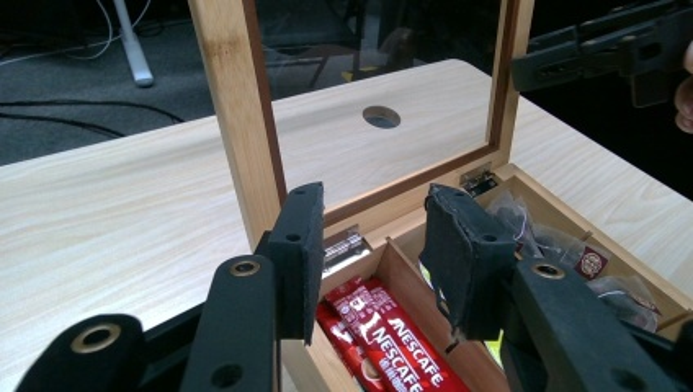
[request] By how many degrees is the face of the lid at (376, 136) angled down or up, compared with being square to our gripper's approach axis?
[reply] 3° down
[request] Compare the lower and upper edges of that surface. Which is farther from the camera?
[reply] The lower edge
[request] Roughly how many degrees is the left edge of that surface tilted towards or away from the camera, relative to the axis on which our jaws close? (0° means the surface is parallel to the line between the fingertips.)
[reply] 37° towards the camera
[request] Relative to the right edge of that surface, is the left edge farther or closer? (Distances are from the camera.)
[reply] Closer
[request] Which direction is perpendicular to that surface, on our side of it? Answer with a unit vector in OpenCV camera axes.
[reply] x=0.61, y=0.28, z=-0.74
